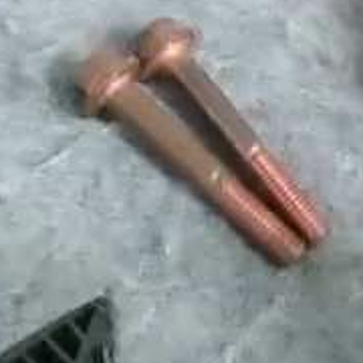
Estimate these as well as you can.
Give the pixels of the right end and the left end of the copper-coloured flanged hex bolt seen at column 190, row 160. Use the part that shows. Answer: column 297, row 259 and column 84, row 60
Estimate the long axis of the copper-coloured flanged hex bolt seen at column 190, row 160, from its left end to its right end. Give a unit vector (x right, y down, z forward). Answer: (0.72, 0.68, -0.14)
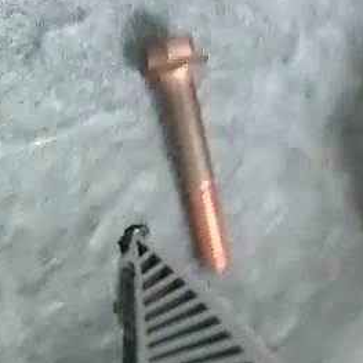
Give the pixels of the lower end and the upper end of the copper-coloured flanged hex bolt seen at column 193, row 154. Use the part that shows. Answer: column 219, row 271 and column 168, row 39
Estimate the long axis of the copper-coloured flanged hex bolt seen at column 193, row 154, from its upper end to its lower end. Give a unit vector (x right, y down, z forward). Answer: (0.20, 0.96, 0.21)
